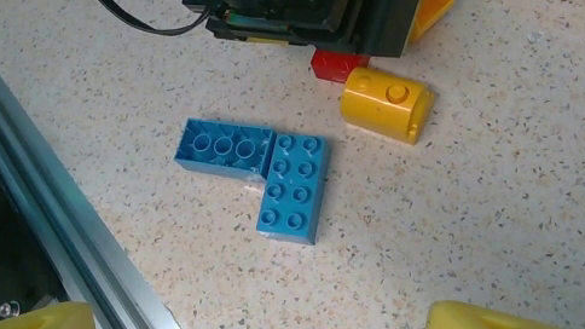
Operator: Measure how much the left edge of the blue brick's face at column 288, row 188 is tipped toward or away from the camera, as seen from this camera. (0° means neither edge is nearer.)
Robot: 15 deg away
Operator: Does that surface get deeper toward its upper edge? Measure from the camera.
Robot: yes
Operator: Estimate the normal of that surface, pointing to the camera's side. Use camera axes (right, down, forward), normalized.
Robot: (-0.23, -0.37, -0.90)
